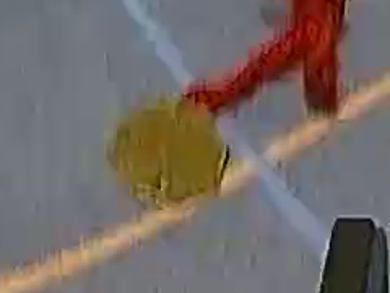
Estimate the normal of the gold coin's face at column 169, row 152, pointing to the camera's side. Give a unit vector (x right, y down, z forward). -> [0.14, -0.54, -0.83]
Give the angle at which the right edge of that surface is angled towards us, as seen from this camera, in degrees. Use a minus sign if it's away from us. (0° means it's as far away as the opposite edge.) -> -8
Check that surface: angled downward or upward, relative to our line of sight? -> up
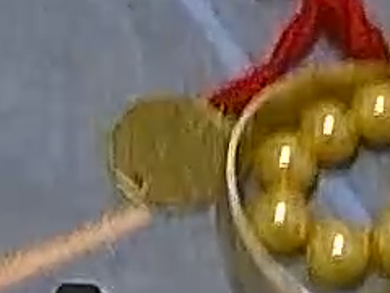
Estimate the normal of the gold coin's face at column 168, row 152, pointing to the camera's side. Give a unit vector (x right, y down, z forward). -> [0.17, -0.49, -0.85]
